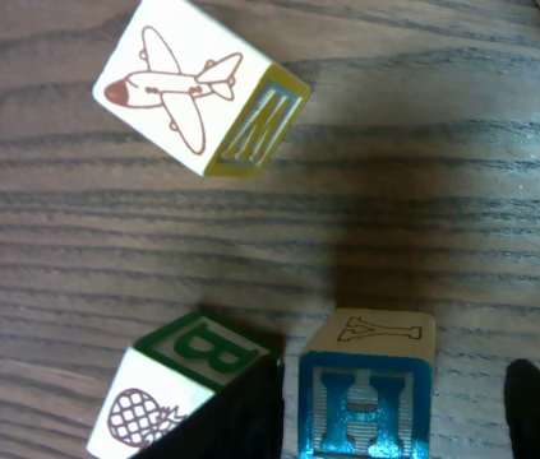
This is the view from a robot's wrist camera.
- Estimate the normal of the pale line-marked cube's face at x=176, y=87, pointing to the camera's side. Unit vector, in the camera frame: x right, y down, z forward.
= [-0.39, 0.14, -0.91]
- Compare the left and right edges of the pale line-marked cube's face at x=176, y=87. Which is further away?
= the left edge
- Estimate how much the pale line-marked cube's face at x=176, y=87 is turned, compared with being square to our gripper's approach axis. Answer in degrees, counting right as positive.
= -5
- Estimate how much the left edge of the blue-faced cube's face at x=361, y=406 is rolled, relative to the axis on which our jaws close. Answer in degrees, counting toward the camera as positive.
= 0
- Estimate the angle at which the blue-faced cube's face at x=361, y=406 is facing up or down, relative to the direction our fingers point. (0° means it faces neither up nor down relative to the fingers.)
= 29 degrees up
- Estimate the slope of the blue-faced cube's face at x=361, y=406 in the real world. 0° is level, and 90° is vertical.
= 12 degrees
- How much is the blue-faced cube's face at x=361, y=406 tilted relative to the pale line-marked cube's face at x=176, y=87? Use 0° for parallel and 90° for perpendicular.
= 13 degrees
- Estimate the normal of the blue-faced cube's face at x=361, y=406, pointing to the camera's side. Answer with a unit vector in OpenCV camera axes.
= [-0.31, -0.07, -0.95]
